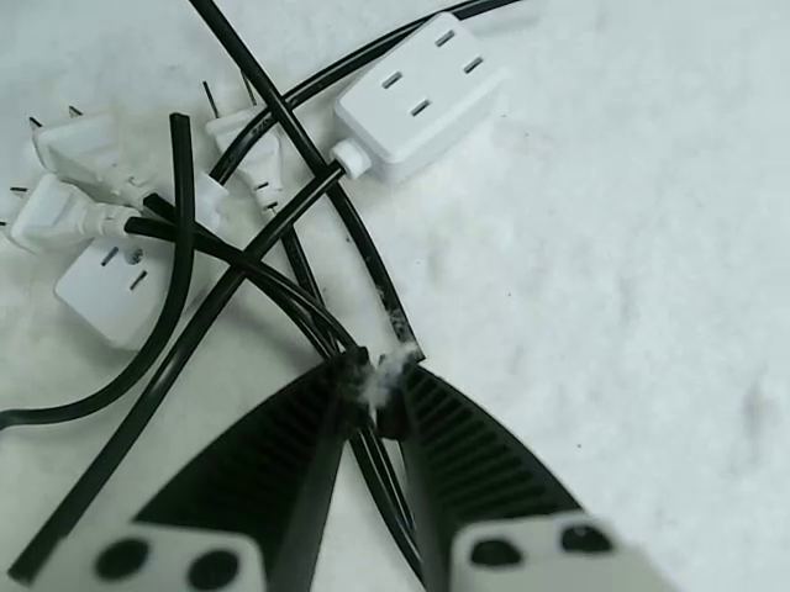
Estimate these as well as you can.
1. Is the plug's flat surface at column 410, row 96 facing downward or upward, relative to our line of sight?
Upward
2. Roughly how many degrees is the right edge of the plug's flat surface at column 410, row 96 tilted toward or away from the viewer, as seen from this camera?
Toward the viewer by 1°
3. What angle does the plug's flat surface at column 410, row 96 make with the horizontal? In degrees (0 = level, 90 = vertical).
2°
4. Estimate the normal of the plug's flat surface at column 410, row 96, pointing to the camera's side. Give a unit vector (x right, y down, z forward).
(-0.03, -0.18, -0.98)
